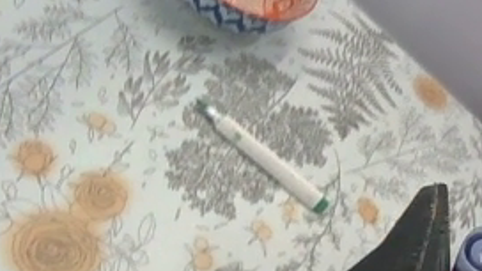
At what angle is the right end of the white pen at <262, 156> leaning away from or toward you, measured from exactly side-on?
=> 3 deg toward
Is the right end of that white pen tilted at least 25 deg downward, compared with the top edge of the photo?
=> yes
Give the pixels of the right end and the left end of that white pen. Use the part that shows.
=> <326, 209> and <196, 101>
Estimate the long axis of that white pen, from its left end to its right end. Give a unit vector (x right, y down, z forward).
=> [0.75, 0.65, -0.09]
